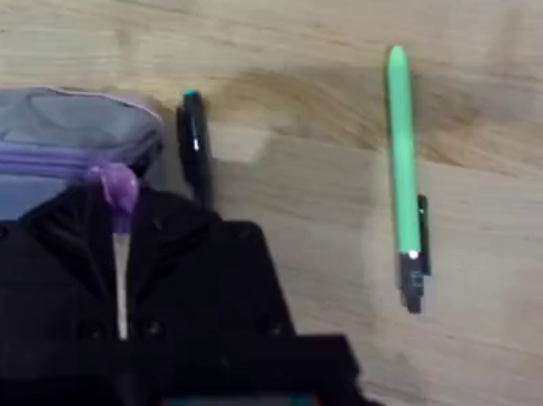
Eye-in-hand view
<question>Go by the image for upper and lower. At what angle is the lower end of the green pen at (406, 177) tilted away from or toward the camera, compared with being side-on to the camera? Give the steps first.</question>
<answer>Ends: lower (418, 313); upper (394, 46)
Axis, upper to lower (right, down, forward): [0.07, 0.99, 0.12]
Result: away from the camera by 5°</answer>
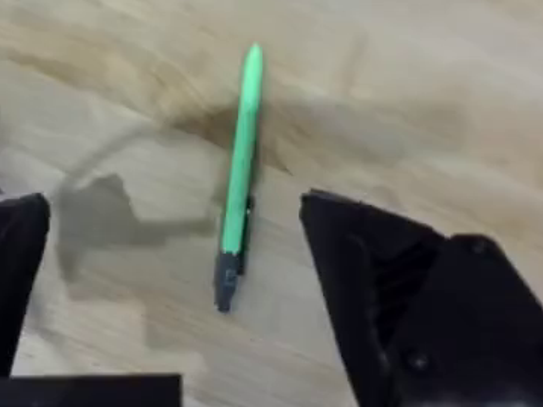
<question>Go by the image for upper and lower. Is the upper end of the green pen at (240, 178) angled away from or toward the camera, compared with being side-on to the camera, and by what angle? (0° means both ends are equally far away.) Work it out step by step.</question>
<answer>Ends: upper (255, 44); lower (225, 312)
Axis, lower to upper (right, down, forward): [0.12, -0.99, -0.05]
Result: toward the camera by 1°</answer>
